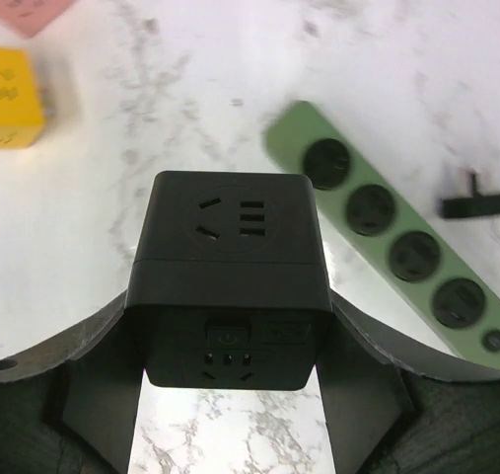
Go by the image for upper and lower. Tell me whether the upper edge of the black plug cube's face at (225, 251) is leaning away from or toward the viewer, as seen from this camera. Away from the viewer
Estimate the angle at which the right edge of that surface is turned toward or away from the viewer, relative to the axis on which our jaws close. 3 degrees away from the viewer
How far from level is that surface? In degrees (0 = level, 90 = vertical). 46 degrees
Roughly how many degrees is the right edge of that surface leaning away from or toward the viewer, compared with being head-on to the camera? 2 degrees away from the viewer
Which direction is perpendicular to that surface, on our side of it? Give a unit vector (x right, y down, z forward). (0.07, -0.67, -0.74)
